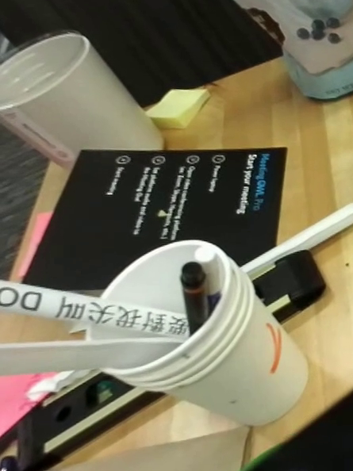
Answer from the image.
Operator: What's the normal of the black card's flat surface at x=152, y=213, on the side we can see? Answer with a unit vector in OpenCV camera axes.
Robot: [-0.27, -0.64, -0.72]
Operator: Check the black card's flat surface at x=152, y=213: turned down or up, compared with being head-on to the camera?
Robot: Up.
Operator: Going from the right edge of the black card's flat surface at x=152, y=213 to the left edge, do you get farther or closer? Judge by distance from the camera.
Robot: Farther.
